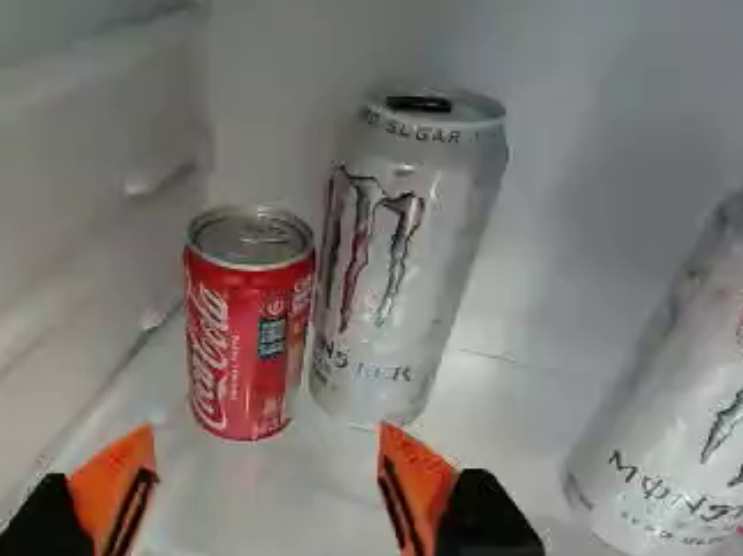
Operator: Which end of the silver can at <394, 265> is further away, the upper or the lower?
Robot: Lower
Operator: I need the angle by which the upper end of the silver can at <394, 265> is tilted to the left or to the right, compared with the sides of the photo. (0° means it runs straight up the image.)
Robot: 14 degrees right
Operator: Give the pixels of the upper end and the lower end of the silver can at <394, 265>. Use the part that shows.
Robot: <437, 87> and <355, 423>
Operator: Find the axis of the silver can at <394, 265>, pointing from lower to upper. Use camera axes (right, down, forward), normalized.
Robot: x=0.18, y=-0.86, z=-0.48
